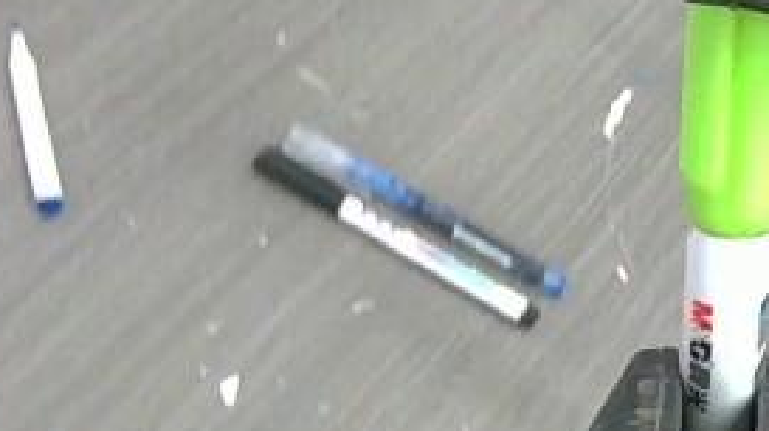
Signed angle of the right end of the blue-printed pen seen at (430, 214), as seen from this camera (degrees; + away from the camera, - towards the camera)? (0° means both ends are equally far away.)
-3
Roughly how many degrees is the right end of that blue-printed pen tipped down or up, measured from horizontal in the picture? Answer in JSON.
{"direction": "down", "degrees": 30}
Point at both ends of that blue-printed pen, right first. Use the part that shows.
(564, 292) and (289, 131)
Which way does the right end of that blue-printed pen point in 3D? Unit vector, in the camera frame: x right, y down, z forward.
x=0.86, y=0.51, z=-0.08
